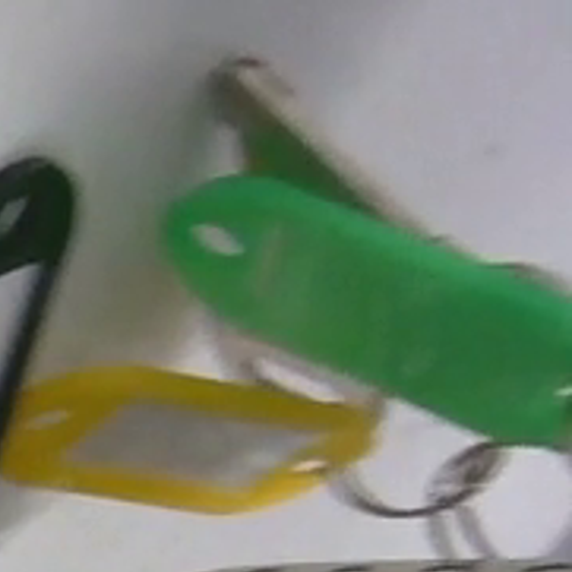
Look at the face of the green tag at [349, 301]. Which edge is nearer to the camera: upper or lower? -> upper
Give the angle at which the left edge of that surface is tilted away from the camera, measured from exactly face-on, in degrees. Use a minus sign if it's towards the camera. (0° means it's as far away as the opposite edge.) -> 36
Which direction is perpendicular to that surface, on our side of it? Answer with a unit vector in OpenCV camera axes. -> x=-0.57, y=0.36, z=-0.74
